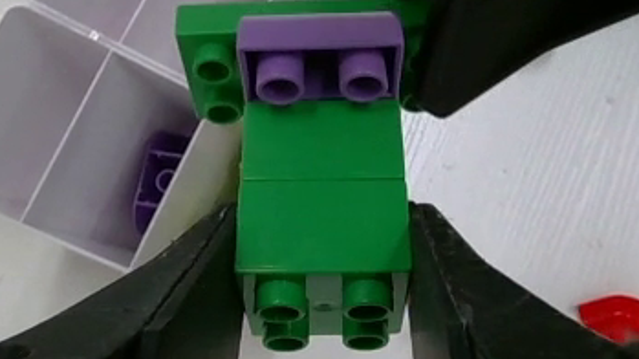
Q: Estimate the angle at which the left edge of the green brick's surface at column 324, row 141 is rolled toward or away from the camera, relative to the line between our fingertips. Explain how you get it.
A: Normal (right, down, forward): (-0.03, -0.48, -0.87)
Line between the fingertips: (1.00, -0.01, -0.05)
Result: toward by 1°
